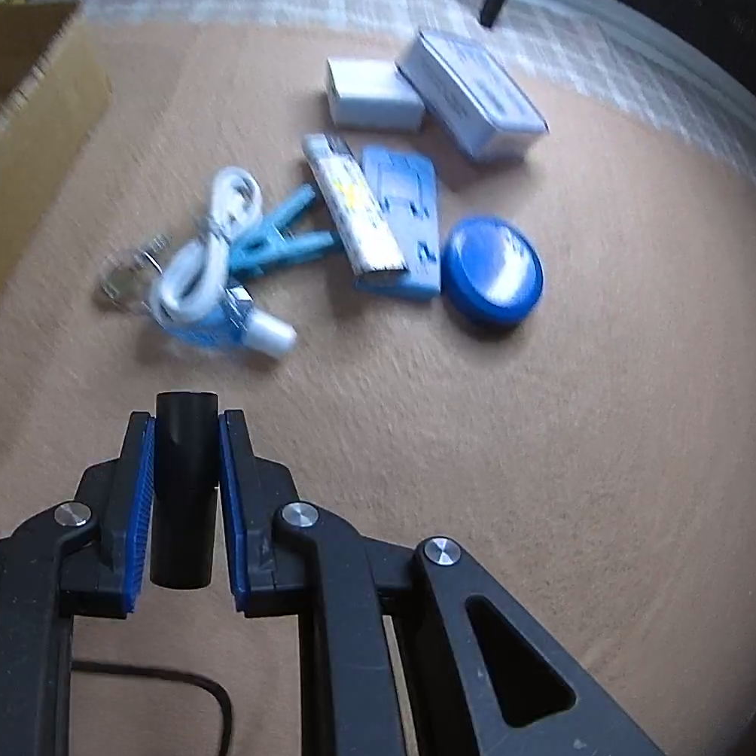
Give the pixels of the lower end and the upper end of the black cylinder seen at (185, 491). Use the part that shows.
(181, 589) and (189, 391)
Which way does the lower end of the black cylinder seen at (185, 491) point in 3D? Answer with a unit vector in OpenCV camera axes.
x=0.04, y=0.99, z=-0.10
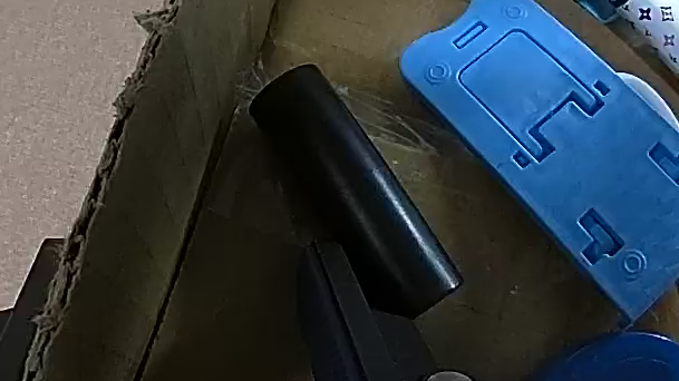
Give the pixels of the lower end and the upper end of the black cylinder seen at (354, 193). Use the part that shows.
(429, 308) and (276, 78)
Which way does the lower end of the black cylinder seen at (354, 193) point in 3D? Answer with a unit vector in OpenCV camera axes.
x=0.55, y=0.82, z=-0.18
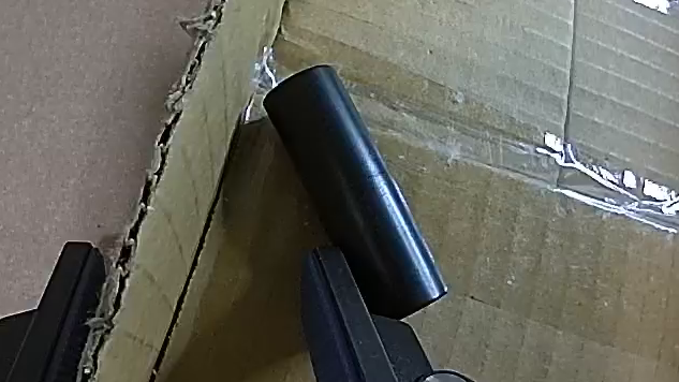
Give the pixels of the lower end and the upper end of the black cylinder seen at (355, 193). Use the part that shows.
(415, 312) and (292, 75)
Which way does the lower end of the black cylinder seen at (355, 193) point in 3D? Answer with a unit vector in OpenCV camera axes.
x=0.46, y=0.88, z=-0.12
